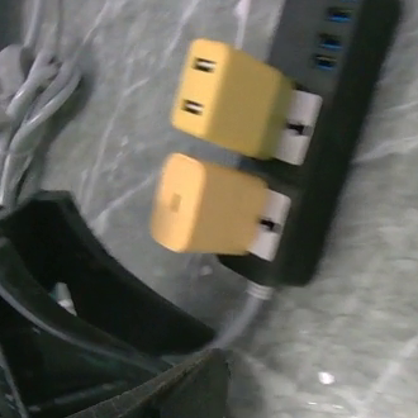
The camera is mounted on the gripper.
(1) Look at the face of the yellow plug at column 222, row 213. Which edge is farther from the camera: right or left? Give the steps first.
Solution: Normal (right, down, forward): (0.52, 0.33, -0.78)
Result: right
